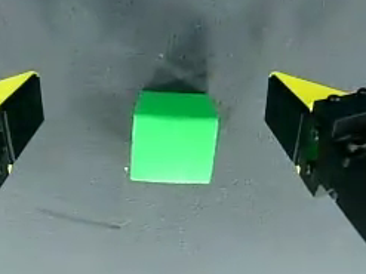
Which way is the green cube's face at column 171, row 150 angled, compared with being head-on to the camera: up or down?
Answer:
down
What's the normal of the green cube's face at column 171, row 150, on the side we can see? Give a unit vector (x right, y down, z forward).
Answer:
[0.03, 0.42, -0.91]
